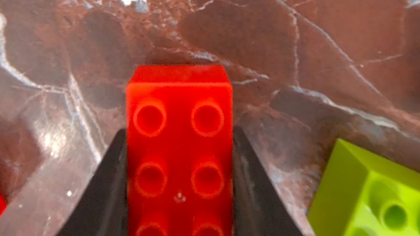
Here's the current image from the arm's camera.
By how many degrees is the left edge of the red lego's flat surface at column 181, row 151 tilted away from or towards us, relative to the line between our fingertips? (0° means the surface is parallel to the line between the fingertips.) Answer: Away by 1 degree.
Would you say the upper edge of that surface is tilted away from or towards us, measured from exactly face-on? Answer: Towards.
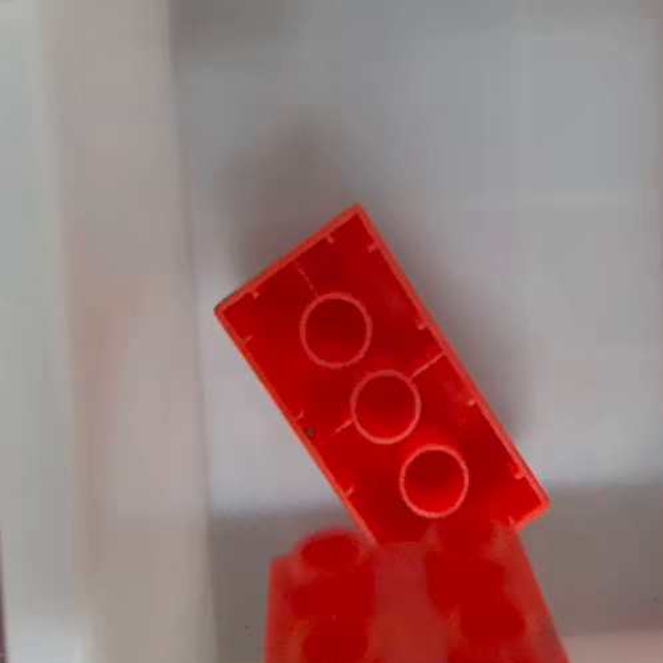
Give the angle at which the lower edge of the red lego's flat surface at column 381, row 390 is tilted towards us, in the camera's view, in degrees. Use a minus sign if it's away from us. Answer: -13
